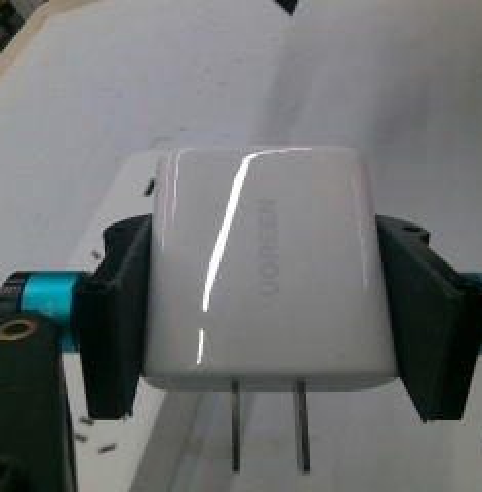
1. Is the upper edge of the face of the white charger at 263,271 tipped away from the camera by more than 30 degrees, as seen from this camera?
no
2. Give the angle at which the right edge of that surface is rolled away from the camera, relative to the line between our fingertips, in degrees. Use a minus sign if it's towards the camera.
-3
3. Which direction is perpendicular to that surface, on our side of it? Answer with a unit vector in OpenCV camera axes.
x=-0.02, y=-0.38, z=-0.92
